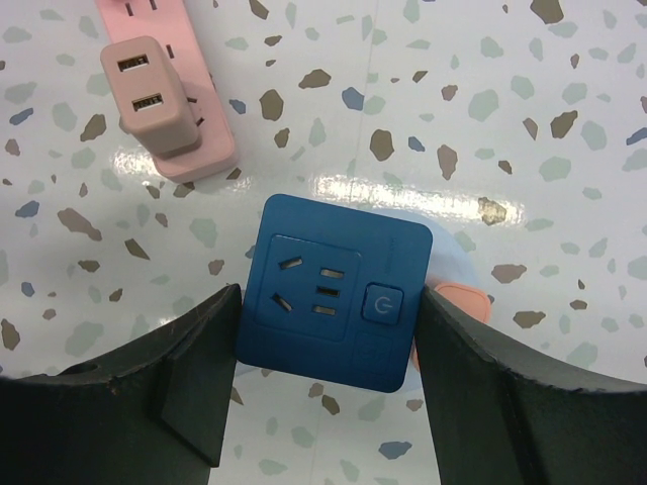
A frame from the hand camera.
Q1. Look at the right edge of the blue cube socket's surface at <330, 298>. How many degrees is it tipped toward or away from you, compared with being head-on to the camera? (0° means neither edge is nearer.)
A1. away from me by 1 deg

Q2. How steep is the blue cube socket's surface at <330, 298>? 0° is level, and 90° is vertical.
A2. 2 deg

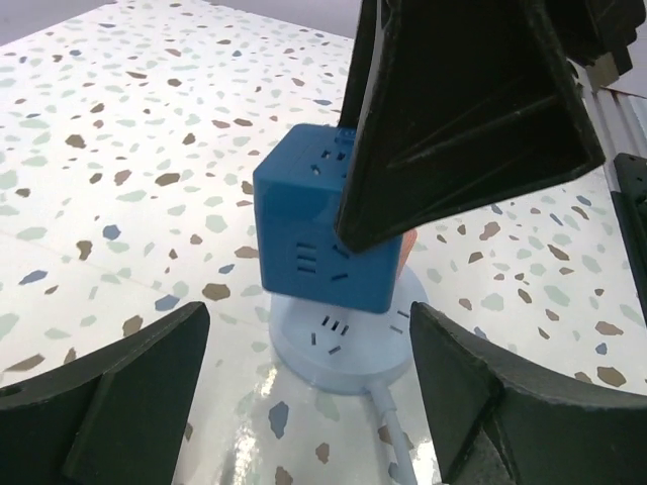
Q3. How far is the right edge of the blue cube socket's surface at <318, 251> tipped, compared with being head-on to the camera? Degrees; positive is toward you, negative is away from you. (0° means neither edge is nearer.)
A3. 15

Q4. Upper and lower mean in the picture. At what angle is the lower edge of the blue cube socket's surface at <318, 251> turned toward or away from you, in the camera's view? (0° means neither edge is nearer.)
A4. away from me by 33 deg

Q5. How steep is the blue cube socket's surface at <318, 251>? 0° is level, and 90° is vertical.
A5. 76 deg

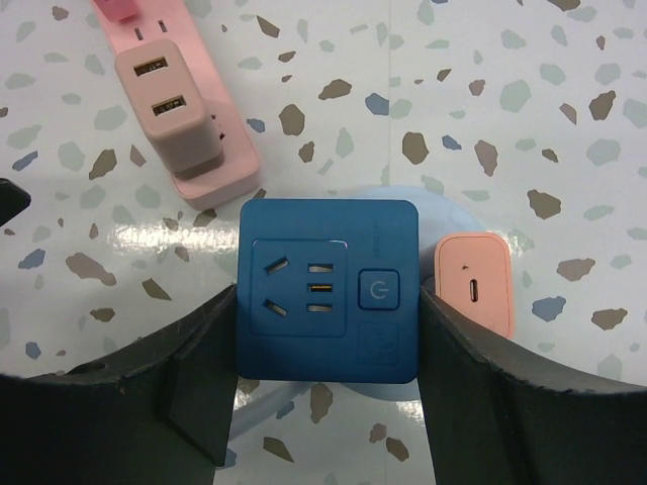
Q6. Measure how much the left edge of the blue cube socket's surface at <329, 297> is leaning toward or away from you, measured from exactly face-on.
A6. away from me by 3 deg

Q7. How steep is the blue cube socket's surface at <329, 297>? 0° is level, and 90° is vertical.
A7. 2 deg

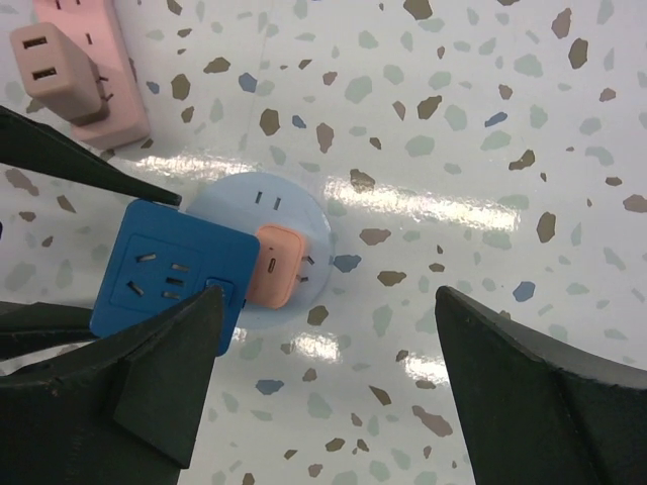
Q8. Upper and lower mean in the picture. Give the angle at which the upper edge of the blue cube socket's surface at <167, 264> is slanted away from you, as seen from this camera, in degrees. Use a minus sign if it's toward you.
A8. -7

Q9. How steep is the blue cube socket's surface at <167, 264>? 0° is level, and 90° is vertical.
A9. 27 deg

